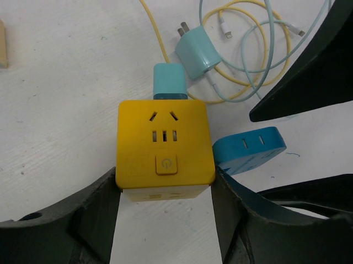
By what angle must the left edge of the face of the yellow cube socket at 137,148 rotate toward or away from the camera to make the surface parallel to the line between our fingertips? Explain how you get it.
Normal (right, down, forward): (0.10, -0.40, -0.91)
Line between the fingertips: (1.00, 0.00, 0.00)
Result: turn it 6° away from the camera
